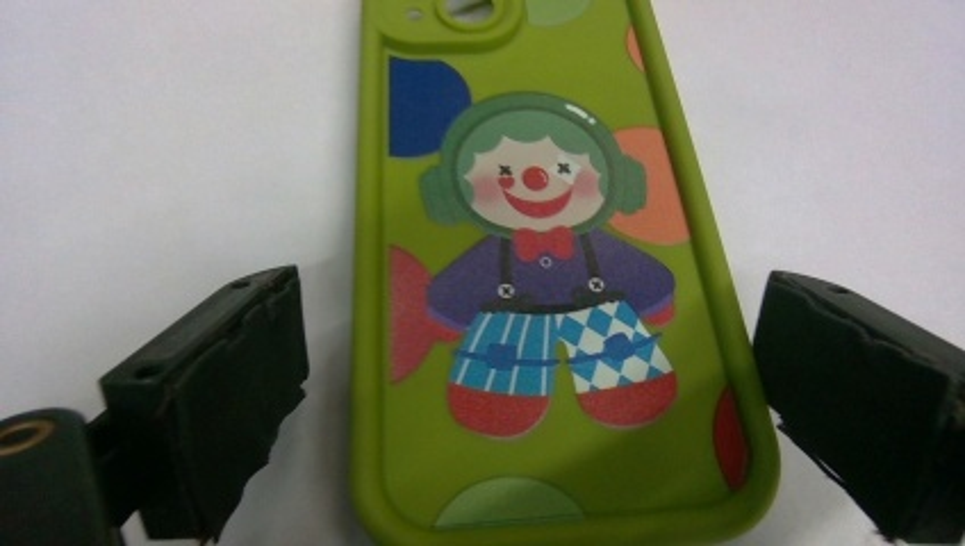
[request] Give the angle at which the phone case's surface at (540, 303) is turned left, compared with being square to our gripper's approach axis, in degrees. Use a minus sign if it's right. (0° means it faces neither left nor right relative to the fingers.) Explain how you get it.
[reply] Normal (right, down, forward): (0.04, -0.37, -0.93)
Fingers: (0.00, -0.30, 0.95)
Result: -3
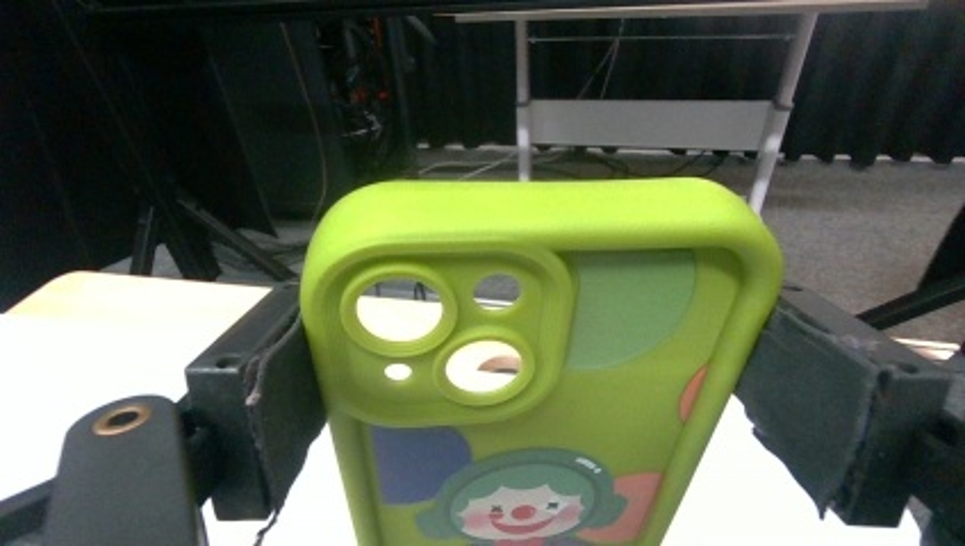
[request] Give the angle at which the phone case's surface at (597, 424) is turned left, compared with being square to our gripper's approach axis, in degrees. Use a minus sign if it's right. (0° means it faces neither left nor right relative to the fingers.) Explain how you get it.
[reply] Normal (right, down, forward): (0.07, 0.52, -0.85)
Fingers: (-0.01, -0.31, 0.95)
Result: -4
